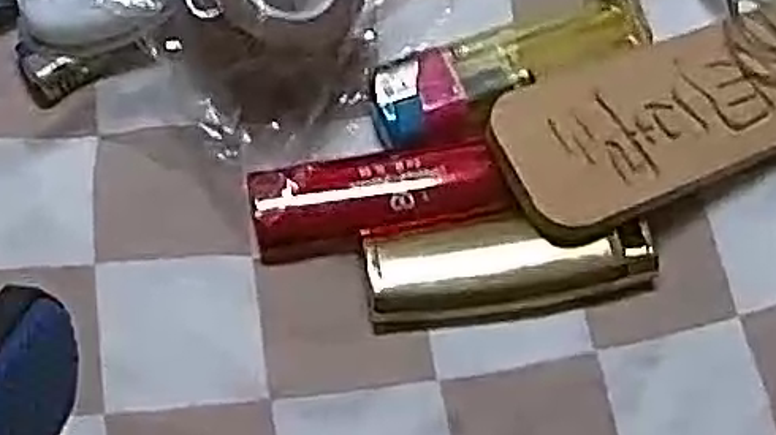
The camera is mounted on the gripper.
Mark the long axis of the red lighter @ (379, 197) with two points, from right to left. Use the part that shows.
(508, 174) and (250, 218)
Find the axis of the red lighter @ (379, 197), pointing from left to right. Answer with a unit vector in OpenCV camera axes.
x=0.97, y=-0.17, z=0.15
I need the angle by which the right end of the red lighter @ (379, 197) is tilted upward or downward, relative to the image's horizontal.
Up by 10°.
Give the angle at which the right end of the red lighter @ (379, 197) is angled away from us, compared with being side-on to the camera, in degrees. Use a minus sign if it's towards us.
8
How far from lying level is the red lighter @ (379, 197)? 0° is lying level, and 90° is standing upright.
3°.
